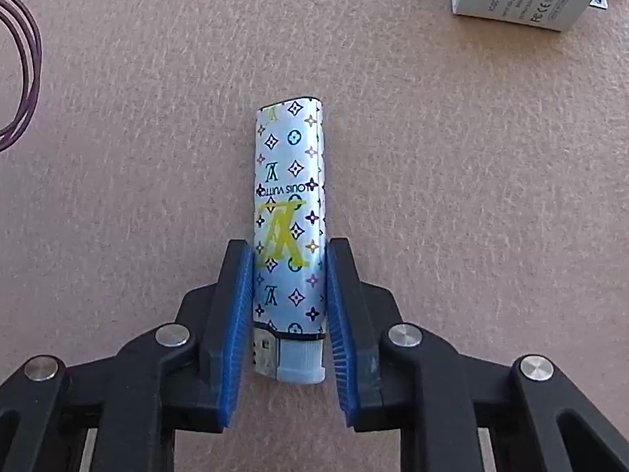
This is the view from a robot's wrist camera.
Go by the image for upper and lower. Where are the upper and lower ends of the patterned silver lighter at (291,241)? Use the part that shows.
(290,96) and (291,385)
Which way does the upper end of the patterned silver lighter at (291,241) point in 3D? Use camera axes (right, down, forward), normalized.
(-0.01, -1.00, 0.05)
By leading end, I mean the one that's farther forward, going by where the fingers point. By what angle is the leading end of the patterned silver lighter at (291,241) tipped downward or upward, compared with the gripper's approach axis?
up by 60°
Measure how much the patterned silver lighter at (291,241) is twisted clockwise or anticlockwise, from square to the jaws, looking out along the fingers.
0°
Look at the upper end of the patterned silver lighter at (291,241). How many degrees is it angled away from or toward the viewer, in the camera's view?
away by 3°
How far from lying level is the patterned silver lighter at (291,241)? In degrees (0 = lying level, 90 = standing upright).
0°
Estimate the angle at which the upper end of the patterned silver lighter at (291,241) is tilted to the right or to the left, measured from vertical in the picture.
0°
